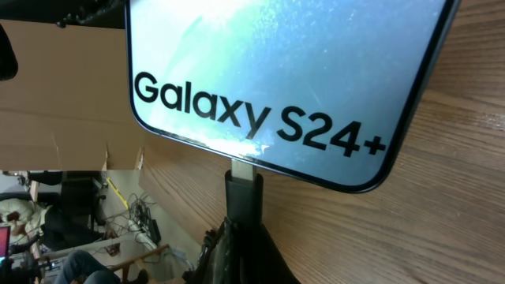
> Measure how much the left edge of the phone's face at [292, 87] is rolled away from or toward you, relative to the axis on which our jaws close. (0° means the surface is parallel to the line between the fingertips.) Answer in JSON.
{"direction": "away", "degrees": 16}
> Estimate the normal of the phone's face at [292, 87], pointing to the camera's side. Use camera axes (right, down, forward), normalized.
[-0.28, 0.27, -0.92]
